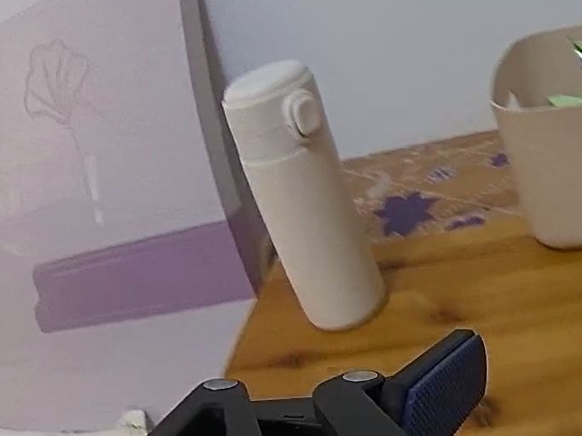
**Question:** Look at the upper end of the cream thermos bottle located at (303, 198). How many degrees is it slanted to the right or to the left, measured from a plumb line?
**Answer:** 0 deg

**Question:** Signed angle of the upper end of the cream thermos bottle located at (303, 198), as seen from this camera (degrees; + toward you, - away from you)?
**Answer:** 22

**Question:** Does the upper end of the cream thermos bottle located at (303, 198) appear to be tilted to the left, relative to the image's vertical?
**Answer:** yep

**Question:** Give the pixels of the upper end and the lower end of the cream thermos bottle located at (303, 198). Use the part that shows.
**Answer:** (260, 67) and (357, 325)

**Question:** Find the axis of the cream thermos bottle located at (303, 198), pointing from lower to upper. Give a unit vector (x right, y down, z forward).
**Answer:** (-0.36, -0.85, -0.38)

